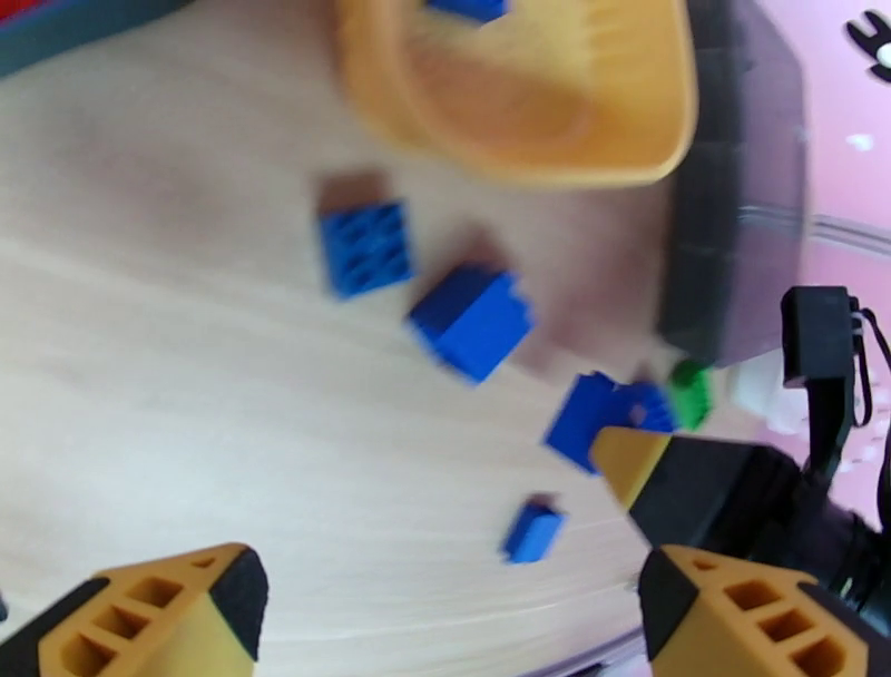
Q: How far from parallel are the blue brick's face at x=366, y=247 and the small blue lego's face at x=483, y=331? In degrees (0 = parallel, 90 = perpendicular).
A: 1 degree
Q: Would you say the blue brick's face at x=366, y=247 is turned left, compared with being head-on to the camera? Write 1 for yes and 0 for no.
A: 0
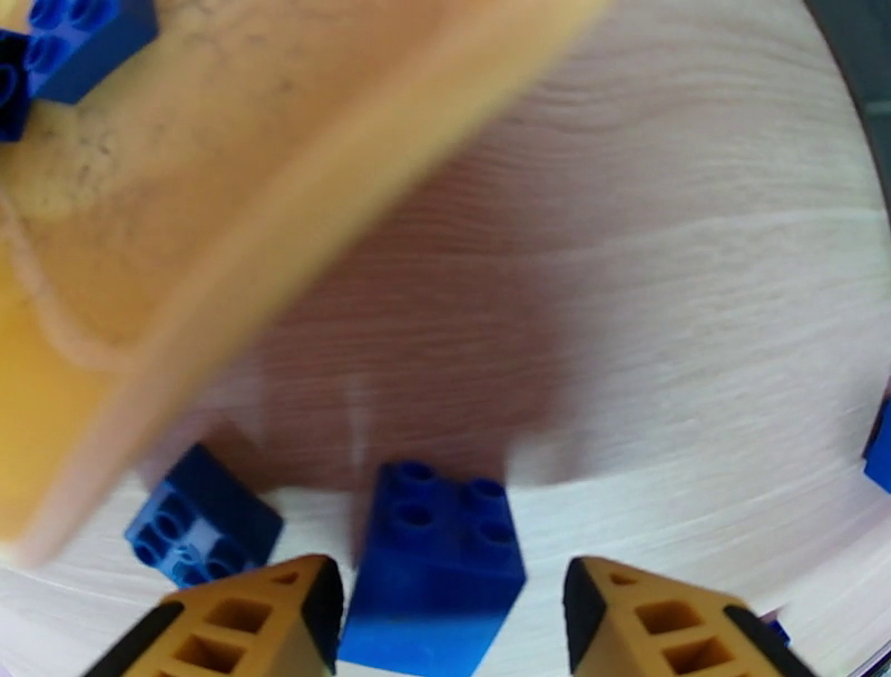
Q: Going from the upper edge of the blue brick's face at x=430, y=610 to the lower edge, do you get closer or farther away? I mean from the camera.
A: Farther away
